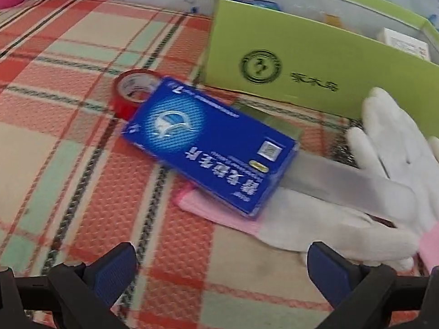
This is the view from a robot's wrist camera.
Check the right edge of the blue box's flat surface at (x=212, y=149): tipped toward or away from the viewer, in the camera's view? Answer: Toward the viewer.
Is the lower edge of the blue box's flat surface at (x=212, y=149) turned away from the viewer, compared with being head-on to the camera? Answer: No.
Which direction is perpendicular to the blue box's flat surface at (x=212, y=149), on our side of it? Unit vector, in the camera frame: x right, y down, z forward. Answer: x=-0.17, y=-0.34, z=-0.92
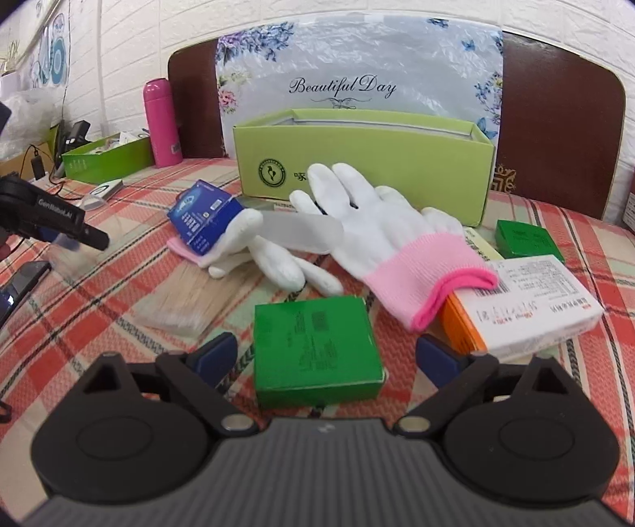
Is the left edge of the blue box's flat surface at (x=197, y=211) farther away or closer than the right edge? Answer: Farther away.
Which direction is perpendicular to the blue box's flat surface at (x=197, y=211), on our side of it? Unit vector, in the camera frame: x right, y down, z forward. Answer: x=-0.46, y=-0.56, z=-0.69
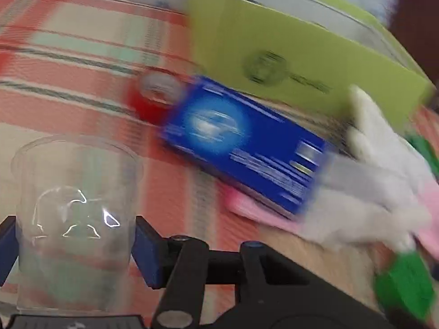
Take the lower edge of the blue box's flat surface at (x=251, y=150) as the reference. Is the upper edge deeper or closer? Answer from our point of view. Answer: Deeper.
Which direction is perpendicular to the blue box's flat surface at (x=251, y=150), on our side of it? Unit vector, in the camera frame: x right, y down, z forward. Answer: x=0.10, y=-0.29, z=-0.95
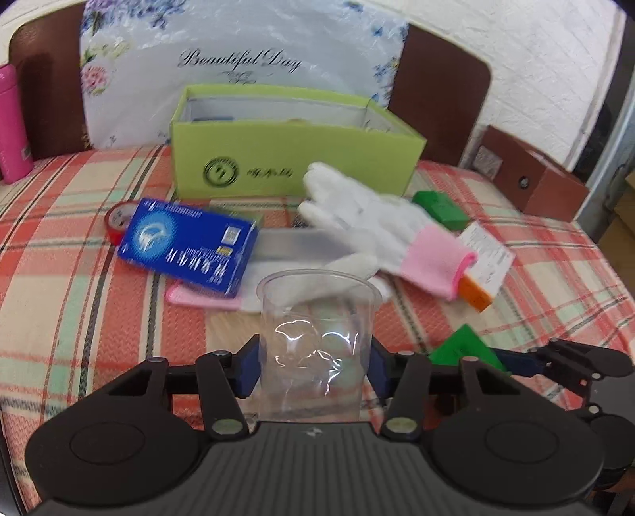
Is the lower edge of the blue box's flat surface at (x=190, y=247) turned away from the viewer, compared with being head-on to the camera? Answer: No.
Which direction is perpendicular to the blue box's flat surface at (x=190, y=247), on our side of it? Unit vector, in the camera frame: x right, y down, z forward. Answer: x=0.01, y=-0.32, z=-0.95
